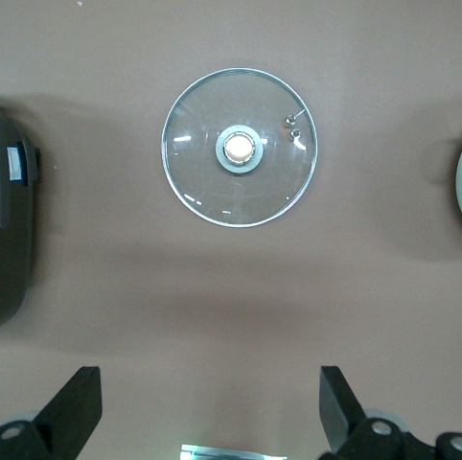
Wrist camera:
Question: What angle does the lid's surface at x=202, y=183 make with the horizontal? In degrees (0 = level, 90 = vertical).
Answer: 0°.

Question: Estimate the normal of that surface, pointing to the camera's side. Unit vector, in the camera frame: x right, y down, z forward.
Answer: x=-0.03, y=0.17, z=-0.99

